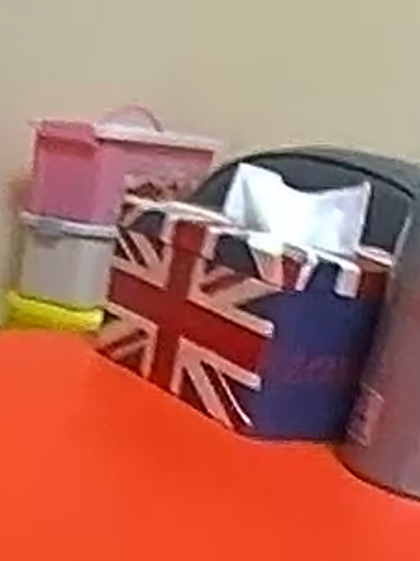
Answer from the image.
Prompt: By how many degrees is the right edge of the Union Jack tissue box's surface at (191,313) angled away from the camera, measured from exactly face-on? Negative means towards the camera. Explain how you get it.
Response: Normal (right, down, forward): (-0.84, -0.06, -0.54)
Result: -58

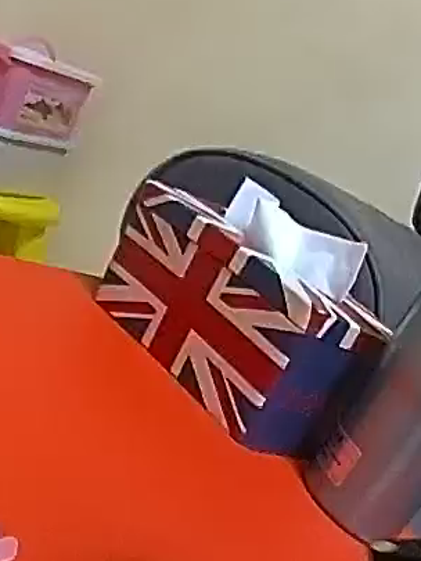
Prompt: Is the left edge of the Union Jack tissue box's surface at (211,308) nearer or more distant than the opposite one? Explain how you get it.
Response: Normal (right, down, forward): (-0.66, -0.18, -0.73)
Result: More distant.

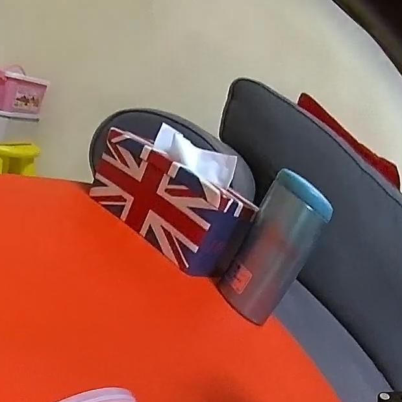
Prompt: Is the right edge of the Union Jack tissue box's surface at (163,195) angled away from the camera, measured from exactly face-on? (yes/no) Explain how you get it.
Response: Normal (right, down, forward): (-0.49, -0.11, -0.87)
Result: No.

